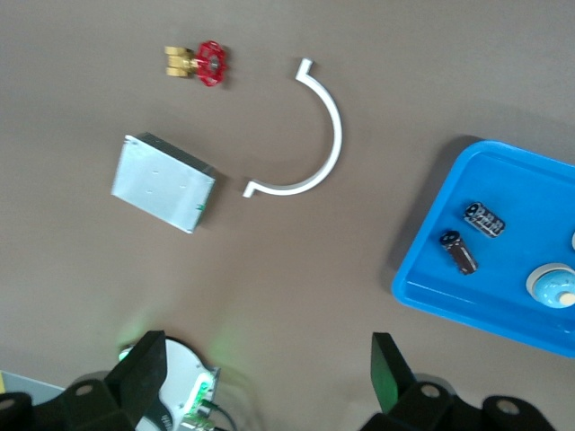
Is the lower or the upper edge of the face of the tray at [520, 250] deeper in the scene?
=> Lower.
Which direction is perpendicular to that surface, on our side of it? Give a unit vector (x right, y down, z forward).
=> (-0.14, 0.40, -0.91)
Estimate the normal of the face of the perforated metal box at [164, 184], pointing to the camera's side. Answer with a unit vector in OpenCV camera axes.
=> (-0.14, 0.40, -0.91)
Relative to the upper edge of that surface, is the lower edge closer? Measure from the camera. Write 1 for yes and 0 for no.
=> 0
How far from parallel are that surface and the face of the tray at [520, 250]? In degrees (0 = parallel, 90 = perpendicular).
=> 0°.
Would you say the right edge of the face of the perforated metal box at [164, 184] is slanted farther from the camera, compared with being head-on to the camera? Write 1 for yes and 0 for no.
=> 0
